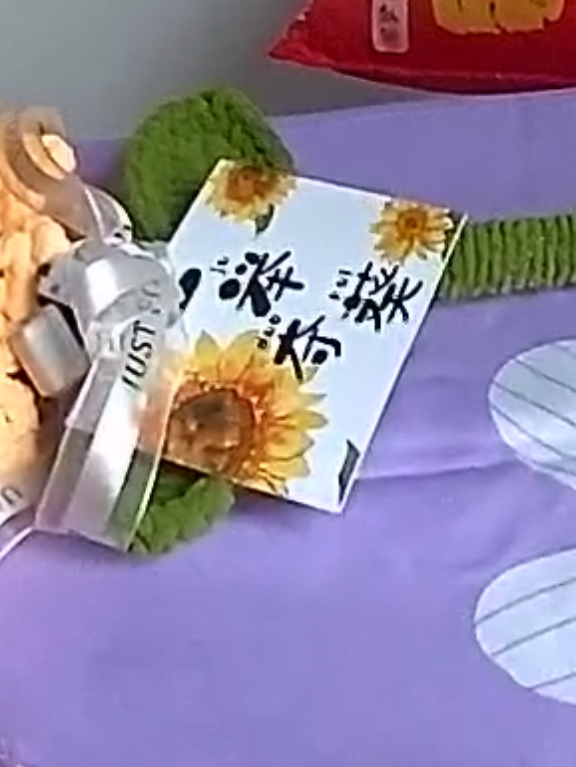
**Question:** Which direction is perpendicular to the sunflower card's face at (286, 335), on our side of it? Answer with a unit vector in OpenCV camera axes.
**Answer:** x=-0.15, y=-0.55, z=-0.82

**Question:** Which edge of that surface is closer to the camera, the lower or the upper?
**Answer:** The lower edge

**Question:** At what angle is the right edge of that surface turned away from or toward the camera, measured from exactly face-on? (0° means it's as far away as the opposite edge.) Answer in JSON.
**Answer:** {"direction": "toward", "degrees": 10}

